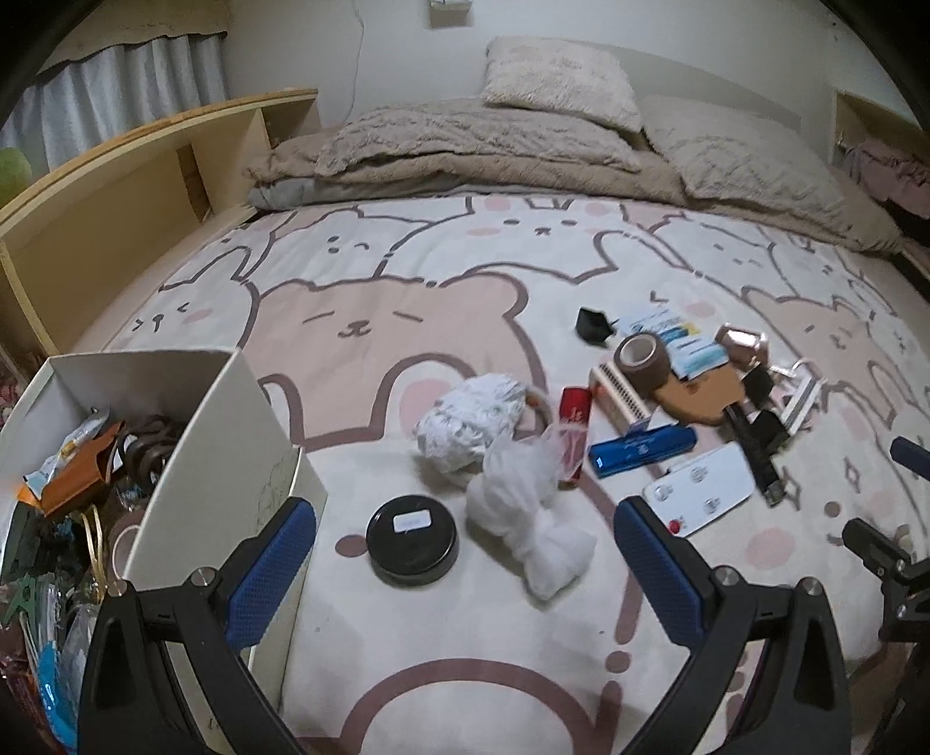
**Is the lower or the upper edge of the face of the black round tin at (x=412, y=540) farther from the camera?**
Upper

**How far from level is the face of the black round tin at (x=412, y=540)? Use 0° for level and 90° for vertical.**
2 degrees

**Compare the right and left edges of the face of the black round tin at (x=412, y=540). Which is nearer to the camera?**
Right

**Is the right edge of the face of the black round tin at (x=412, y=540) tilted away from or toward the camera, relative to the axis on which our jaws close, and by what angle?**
6 degrees toward

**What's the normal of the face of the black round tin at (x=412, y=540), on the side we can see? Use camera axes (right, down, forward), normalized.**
[-0.08, -0.73, -0.68]

